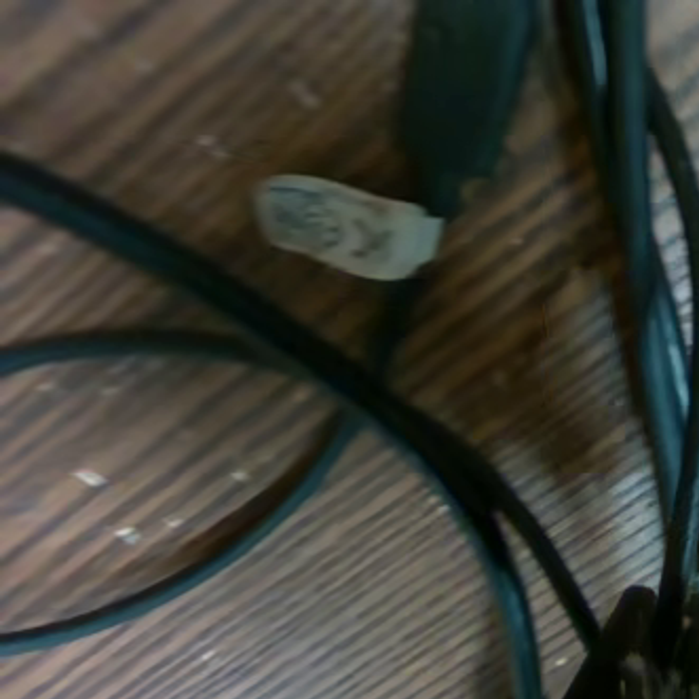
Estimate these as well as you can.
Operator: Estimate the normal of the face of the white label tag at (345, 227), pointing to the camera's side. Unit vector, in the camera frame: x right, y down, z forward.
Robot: x=-0.29, y=0.41, z=-0.86
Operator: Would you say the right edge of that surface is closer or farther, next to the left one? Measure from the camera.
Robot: closer
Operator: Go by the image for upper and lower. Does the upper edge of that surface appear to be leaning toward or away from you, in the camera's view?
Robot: toward me
